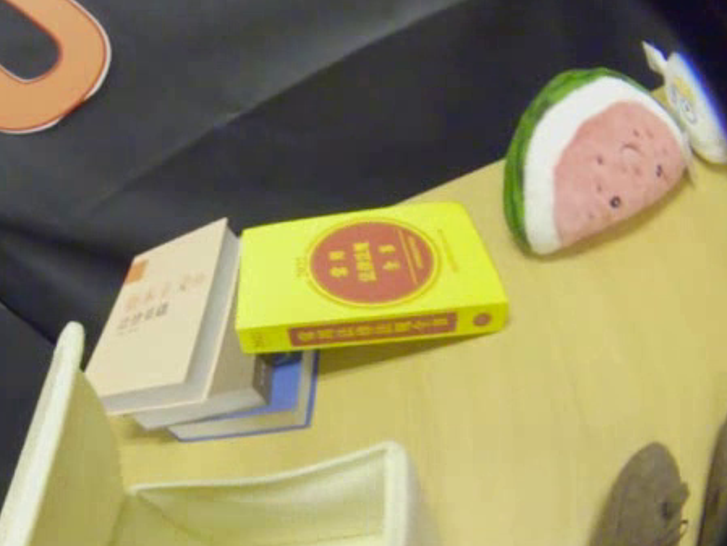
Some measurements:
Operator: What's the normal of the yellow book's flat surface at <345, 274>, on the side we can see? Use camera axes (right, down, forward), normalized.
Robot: [-0.07, -0.75, -0.65]
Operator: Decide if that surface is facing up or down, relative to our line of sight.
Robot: Up
